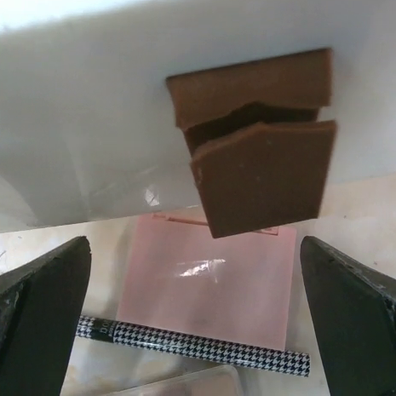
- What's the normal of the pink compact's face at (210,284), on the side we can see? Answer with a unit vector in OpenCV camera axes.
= x=-0.17, y=-0.26, z=-0.95
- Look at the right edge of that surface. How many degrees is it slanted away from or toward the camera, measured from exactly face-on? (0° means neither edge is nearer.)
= 8 degrees toward
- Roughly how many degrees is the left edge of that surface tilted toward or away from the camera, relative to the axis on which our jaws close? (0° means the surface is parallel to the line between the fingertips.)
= 9 degrees away
